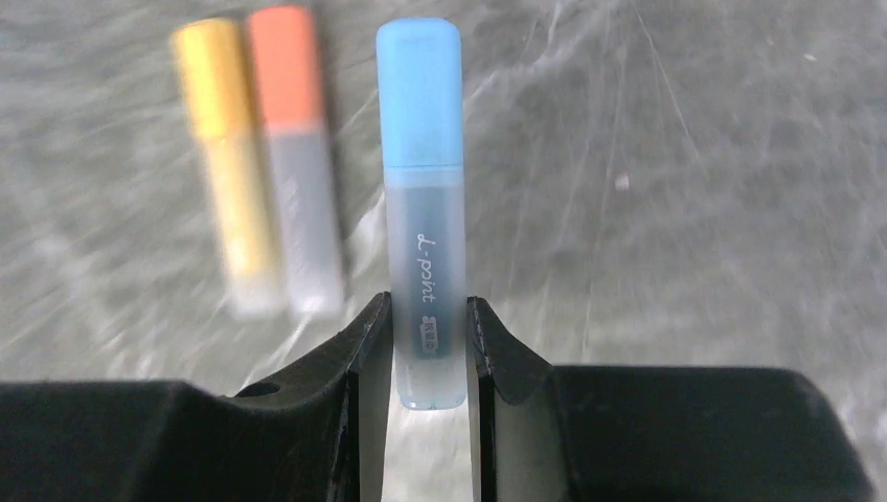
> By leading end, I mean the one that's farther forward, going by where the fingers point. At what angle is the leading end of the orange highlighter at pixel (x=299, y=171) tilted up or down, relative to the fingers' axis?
up by 51 degrees
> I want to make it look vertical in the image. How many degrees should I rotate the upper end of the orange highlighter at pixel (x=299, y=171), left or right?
turn it right by 7 degrees
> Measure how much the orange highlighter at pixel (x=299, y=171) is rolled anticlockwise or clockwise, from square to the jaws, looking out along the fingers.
anticlockwise by 5 degrees
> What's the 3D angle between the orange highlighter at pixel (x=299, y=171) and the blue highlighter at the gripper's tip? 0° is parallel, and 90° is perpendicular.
5 degrees
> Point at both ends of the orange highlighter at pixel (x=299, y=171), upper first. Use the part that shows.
(x=279, y=6) and (x=318, y=317)
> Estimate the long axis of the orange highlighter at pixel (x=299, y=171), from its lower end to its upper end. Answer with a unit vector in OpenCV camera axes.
[-0.07, -0.98, -0.20]
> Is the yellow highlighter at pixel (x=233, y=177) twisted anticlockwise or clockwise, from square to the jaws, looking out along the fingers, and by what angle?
anticlockwise by 11 degrees
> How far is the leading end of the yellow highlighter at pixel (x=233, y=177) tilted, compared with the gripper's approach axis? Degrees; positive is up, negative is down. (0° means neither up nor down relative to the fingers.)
51
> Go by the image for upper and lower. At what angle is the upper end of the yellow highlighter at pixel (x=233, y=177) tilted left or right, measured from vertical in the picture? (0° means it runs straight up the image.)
left by 13 degrees
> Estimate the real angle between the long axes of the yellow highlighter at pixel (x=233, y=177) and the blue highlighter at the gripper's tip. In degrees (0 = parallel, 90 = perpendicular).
8 degrees
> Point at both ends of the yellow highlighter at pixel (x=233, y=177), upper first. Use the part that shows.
(x=198, y=17) and (x=265, y=316)
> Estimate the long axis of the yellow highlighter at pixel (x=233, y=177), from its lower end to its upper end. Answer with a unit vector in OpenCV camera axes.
[-0.15, -0.97, -0.18]
